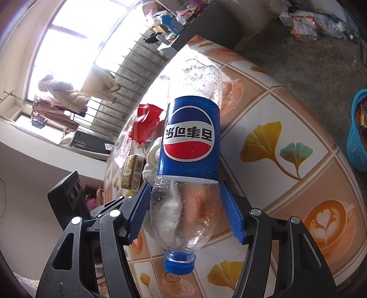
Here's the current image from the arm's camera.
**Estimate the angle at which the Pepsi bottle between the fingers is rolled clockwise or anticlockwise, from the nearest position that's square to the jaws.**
6 degrees clockwise

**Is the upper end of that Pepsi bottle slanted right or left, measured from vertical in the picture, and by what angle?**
5 degrees right

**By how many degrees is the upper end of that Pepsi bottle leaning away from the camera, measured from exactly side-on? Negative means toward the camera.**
19

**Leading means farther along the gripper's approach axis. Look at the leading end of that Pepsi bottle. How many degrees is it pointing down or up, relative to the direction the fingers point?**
58 degrees up

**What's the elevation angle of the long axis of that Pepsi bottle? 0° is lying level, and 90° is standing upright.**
1 degree

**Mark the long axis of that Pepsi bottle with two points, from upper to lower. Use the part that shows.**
(197,59) and (178,274)

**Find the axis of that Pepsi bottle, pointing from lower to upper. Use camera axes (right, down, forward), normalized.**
x=0.10, y=-0.95, z=0.29

